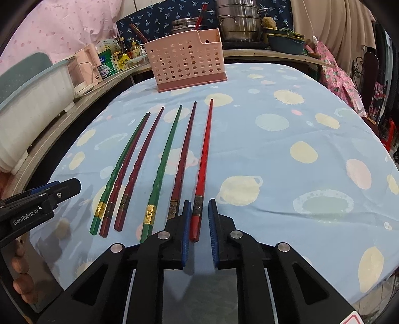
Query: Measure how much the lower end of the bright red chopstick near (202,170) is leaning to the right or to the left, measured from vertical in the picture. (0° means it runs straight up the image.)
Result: 8° left
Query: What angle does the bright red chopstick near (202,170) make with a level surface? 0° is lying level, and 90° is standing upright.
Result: 0°
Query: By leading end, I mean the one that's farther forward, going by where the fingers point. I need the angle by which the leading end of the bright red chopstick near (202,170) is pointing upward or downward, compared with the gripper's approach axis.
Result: 35° up
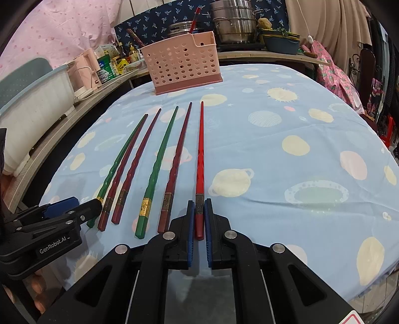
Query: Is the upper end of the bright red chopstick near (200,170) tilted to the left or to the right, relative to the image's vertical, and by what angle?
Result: 1° right
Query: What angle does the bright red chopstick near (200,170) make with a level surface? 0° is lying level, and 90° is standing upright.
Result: 1°
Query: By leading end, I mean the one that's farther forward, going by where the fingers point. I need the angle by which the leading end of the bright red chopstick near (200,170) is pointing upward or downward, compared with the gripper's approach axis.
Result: 32° up
